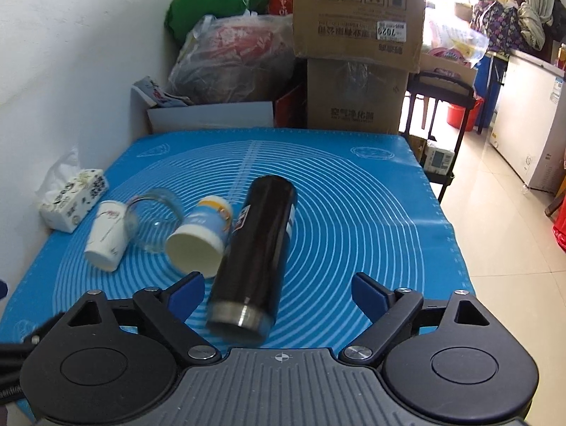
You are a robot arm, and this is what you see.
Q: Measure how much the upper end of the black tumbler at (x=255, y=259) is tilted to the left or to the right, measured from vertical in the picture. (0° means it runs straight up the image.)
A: 14 deg right
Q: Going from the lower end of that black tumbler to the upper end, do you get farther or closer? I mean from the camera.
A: Farther
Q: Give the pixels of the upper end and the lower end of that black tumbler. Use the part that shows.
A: (x=277, y=176) and (x=234, y=342)
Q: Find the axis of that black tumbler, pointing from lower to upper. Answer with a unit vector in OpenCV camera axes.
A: (0.14, -0.69, 0.71)
